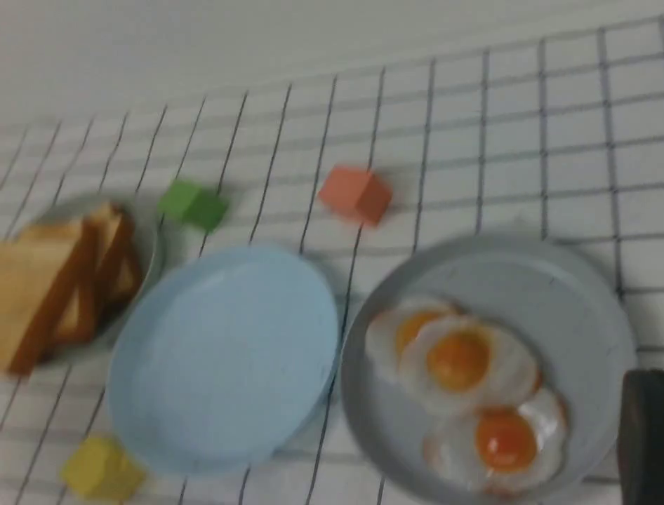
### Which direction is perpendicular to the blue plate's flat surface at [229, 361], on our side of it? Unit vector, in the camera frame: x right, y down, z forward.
(-0.46, -0.46, -0.76)

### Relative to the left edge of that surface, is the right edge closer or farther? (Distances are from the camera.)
closer

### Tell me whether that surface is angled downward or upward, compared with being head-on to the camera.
upward

